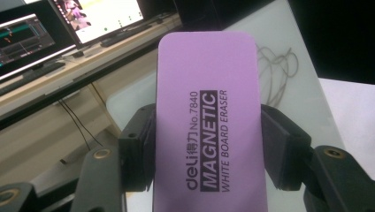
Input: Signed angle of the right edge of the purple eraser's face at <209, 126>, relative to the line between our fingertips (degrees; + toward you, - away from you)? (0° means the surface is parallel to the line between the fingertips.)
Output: 0
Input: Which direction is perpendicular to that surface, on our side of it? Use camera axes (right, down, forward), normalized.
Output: [-0.01, -0.14, -0.99]
